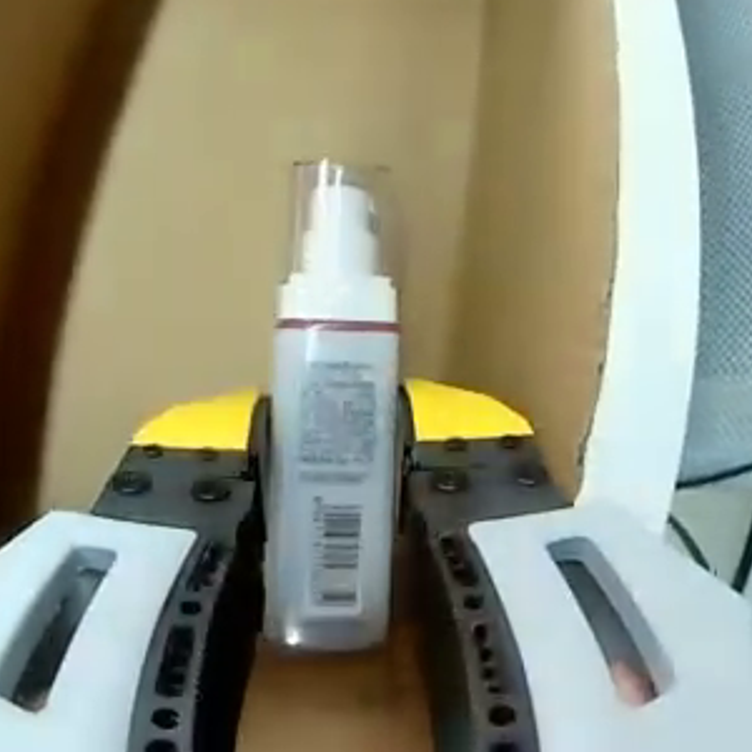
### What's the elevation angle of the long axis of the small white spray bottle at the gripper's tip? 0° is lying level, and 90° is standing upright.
18 degrees

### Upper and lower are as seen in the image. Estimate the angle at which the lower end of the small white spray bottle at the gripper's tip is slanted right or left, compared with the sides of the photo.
Left by 2 degrees

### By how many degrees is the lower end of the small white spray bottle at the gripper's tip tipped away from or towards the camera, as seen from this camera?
Towards by 9 degrees

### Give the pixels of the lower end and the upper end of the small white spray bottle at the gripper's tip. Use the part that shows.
<330, 650> and <343, 162>

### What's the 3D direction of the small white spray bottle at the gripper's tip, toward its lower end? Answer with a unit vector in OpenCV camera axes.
(0.00, 0.98, -0.19)

